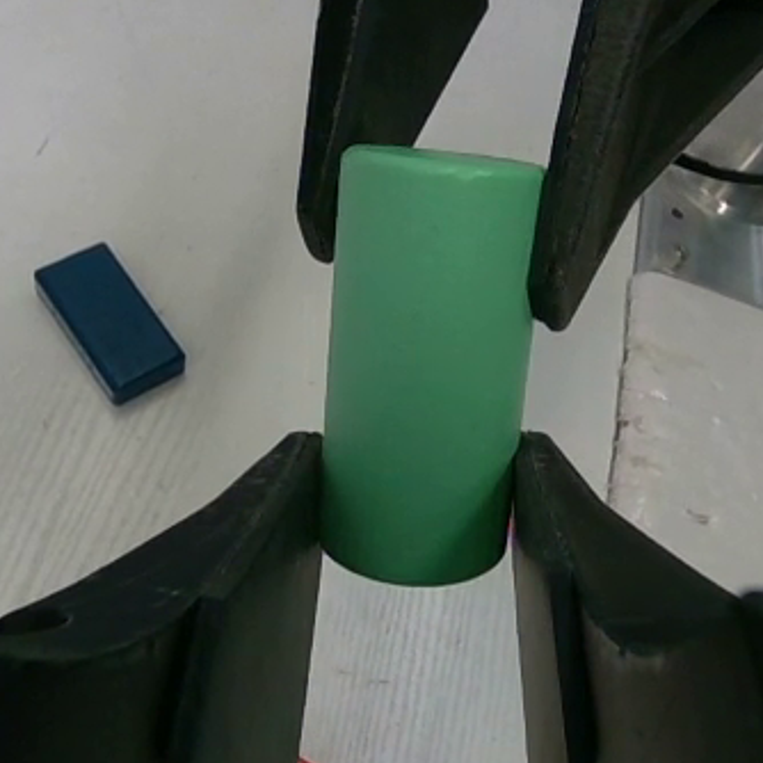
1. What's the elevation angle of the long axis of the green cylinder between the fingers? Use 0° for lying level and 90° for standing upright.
45 degrees
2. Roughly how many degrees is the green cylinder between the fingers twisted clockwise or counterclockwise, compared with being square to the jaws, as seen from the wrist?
clockwise by 6 degrees
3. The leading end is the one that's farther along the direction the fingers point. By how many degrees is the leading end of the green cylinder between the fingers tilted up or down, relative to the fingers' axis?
up by 57 degrees
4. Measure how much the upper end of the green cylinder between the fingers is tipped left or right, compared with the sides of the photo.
right by 5 degrees
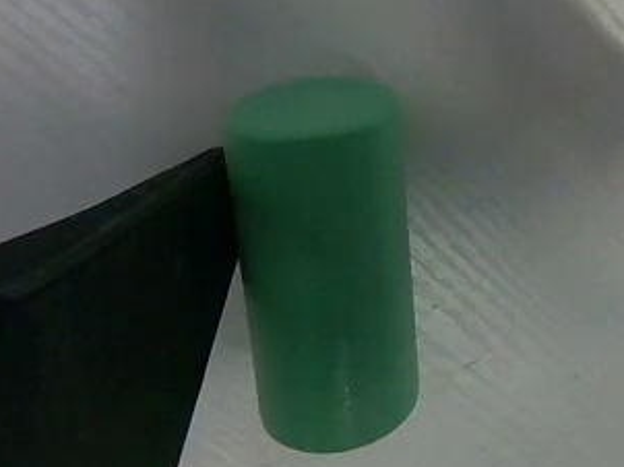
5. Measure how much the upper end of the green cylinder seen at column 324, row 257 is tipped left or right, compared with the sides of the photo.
left by 5 degrees
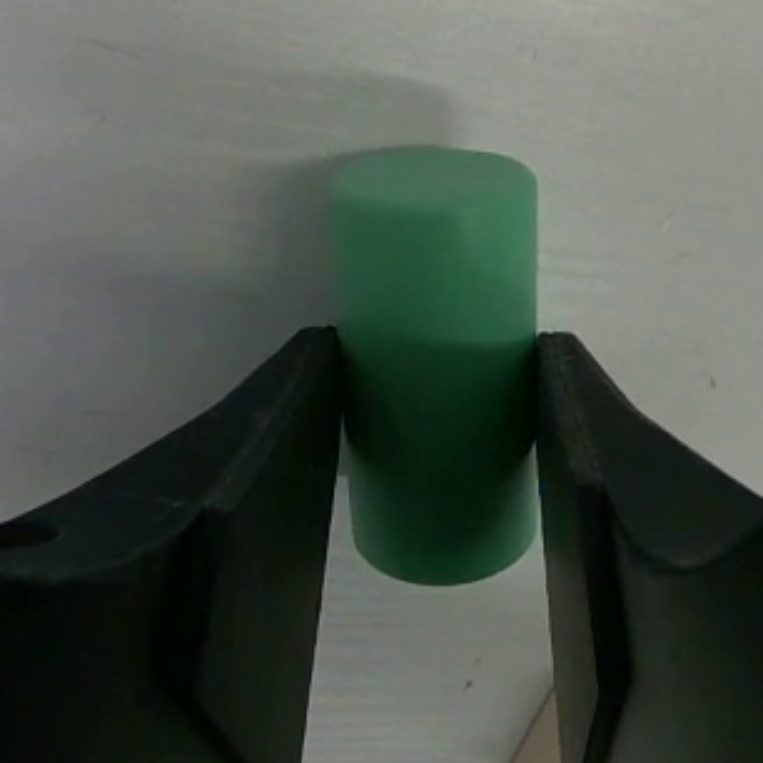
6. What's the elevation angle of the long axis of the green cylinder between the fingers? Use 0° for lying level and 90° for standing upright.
3 degrees
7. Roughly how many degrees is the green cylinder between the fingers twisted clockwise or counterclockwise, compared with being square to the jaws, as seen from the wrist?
counterclockwise by 2 degrees
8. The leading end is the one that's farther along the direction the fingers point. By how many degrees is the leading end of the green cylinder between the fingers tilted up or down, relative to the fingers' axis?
up by 62 degrees
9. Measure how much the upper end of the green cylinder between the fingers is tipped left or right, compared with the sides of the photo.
left by 3 degrees
